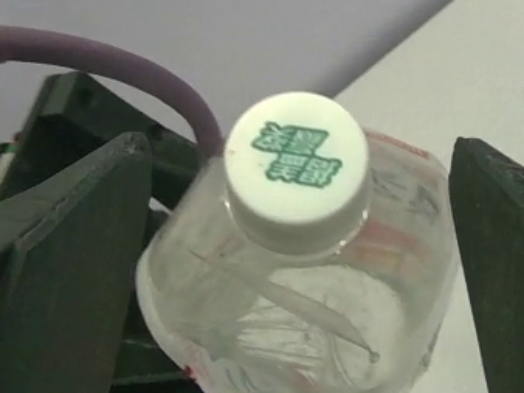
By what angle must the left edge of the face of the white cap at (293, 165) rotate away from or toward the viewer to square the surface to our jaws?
0 degrees
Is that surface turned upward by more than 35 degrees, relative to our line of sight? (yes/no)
no
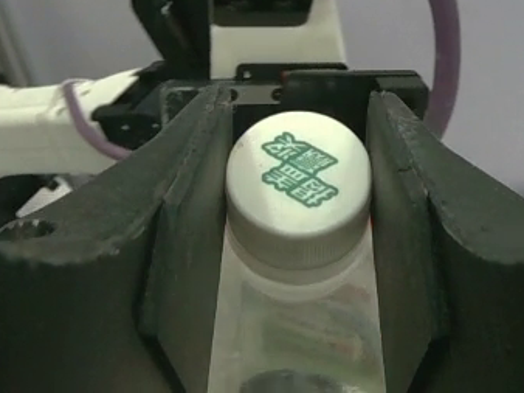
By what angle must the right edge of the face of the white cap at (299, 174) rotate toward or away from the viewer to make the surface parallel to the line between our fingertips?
turn it 1 degree away from the viewer
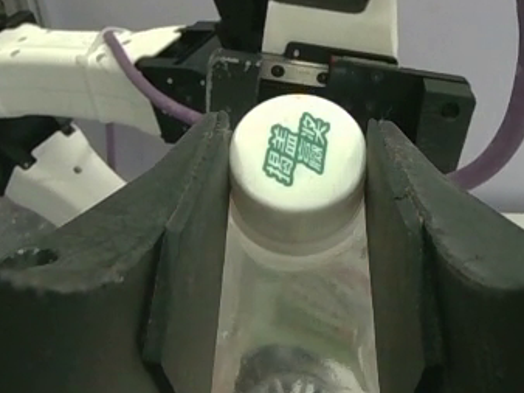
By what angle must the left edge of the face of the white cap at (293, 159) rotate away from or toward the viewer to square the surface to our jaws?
turn it 3 degrees away from the viewer
